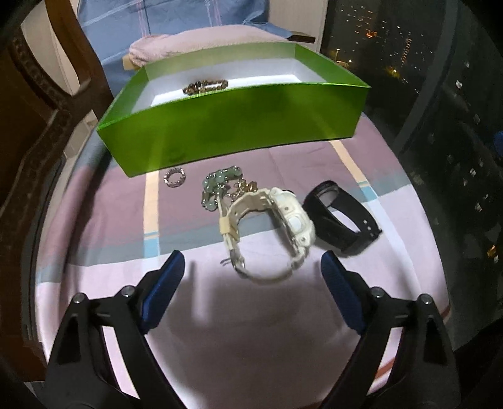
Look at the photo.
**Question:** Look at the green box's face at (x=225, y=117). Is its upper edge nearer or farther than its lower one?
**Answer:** Nearer

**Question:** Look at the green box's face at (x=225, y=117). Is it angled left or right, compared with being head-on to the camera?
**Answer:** Right

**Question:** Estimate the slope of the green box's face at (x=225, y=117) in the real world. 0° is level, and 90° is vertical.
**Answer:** 90 degrees

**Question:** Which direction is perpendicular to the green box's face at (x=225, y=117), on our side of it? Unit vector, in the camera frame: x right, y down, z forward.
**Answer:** x=0.22, y=0.84, z=-0.50

